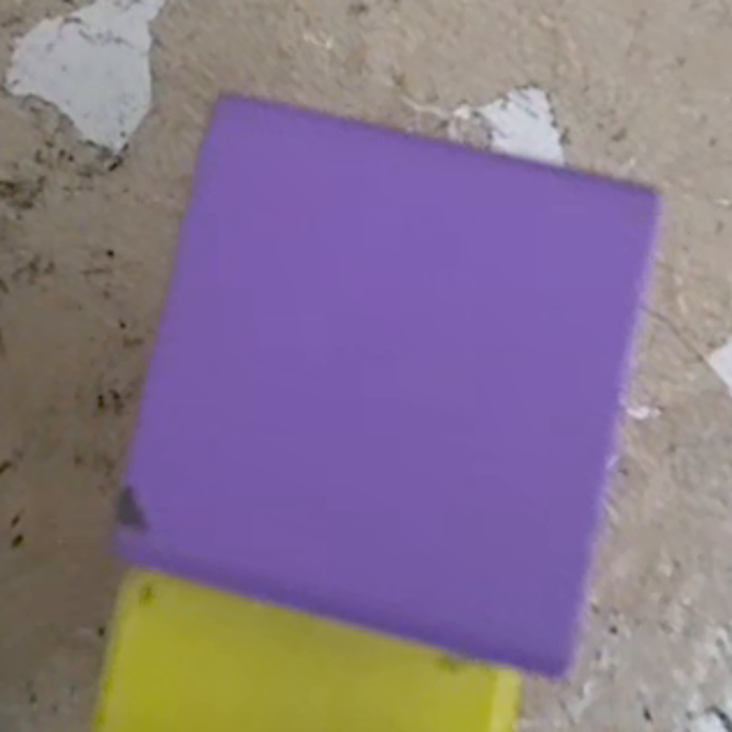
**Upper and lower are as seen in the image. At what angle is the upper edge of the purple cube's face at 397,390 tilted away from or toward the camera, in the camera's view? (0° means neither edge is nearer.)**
away by 2 degrees

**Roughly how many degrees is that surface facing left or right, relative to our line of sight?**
left by 3 degrees

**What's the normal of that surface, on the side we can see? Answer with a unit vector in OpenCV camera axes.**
[-0.07, -0.06, -1.00]

